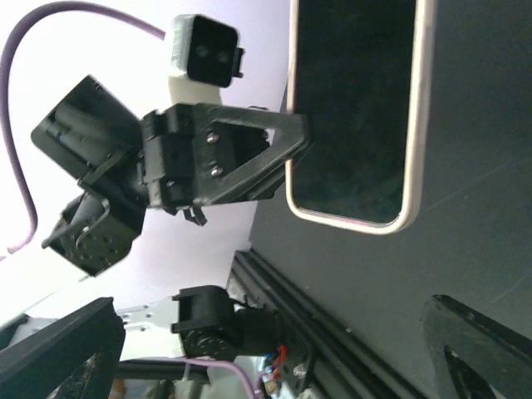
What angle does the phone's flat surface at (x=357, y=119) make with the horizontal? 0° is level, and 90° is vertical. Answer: 21 degrees.
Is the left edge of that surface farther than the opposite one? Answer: Yep.
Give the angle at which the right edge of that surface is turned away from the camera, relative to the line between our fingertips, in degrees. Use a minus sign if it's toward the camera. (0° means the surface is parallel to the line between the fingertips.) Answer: -53
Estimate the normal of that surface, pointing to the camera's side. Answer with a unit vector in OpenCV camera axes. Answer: [-0.81, 0.07, -0.58]
